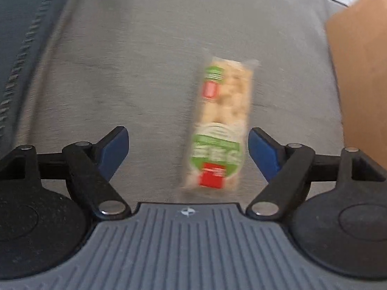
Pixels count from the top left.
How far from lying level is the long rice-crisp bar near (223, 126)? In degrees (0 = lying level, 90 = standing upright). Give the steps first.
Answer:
Ends: lower (210, 193); upper (234, 58)
Axis, upper to lower (right, down, forward): [-0.21, 0.94, -0.27]
Up: [0.29, -0.17, -0.94]
Result: 2 deg
